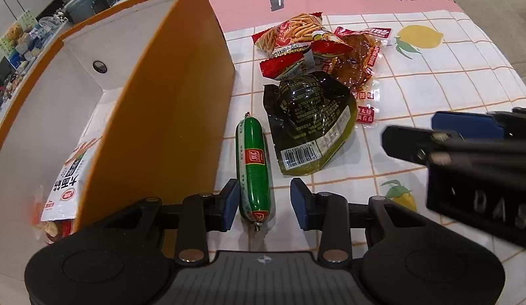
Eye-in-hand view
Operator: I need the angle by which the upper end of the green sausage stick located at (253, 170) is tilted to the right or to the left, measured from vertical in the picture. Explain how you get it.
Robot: Ends: upper (247, 112); lower (260, 229)
Result: 6 degrees left.
